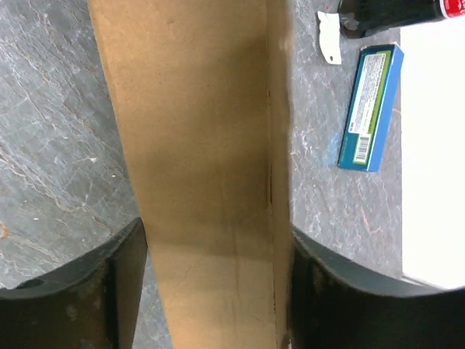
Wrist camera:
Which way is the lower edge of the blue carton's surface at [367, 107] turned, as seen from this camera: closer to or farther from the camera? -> closer
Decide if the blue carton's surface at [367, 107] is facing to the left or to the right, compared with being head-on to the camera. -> left
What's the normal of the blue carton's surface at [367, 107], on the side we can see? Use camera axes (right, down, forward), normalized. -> (-0.68, -0.08, -0.73)
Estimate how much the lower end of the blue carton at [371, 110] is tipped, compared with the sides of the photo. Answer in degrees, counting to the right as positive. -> -13
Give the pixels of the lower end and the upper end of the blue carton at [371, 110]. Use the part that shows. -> [357, 170] and [387, 44]
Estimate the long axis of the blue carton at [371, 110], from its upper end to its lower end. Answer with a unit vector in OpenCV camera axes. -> (-0.19, 0.98, 0.06)
